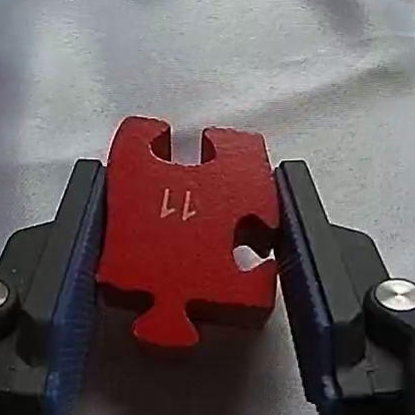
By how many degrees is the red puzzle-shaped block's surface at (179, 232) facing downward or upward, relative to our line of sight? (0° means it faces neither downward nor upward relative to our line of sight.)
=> upward by 26 deg
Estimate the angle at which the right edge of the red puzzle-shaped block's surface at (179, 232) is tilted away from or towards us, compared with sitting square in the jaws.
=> away from us by 3 deg
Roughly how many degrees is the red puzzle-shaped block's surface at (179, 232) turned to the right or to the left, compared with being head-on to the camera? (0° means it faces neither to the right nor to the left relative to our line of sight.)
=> to the right by 3 deg
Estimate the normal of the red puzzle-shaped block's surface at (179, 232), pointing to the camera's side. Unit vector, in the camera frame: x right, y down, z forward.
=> [0.09, -0.48, -0.87]
